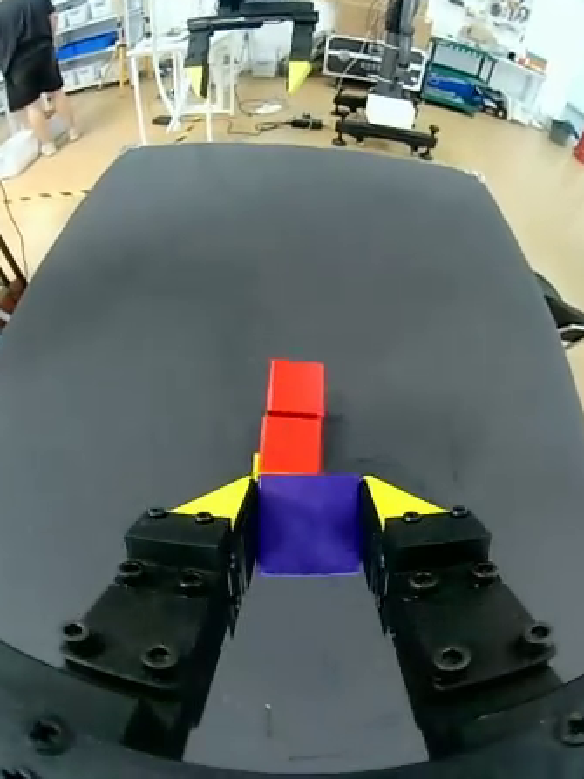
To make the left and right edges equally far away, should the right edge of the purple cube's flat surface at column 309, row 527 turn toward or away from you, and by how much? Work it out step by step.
Normal (right, down, forward): x=-0.01, y=-0.26, z=-0.97
Result: turn it 2 degrees toward me
